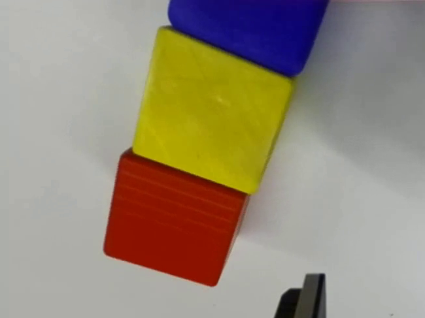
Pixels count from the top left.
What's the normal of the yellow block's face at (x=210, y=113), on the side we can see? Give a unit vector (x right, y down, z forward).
(-0.25, 0.31, -0.92)
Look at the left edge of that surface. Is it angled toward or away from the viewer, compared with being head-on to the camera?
Away.
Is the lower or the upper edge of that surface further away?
Lower.
